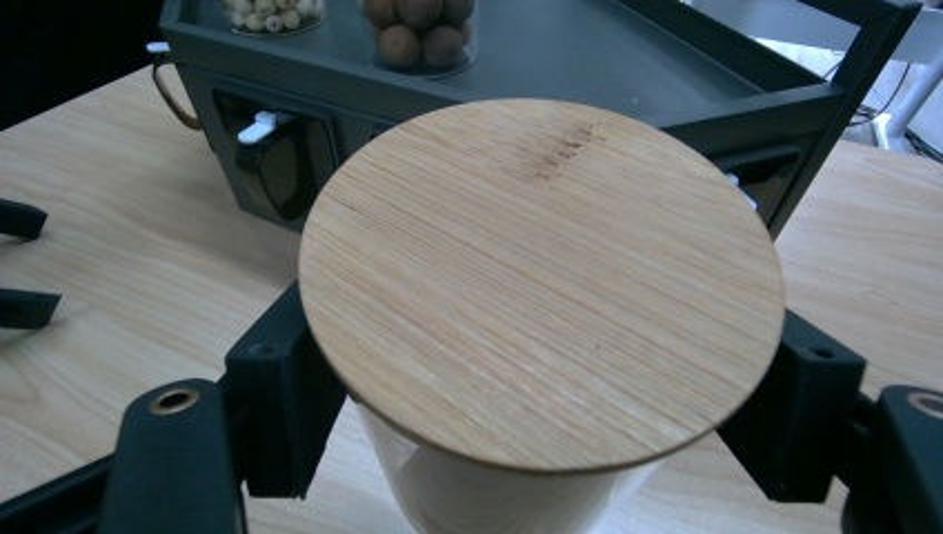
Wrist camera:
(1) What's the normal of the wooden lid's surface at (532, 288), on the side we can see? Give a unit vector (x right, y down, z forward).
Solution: [-0.01, -0.62, -0.79]
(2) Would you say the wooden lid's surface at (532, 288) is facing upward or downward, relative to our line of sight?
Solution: Upward
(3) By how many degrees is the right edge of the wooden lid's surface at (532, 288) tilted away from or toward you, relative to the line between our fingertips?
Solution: Toward me by 1°
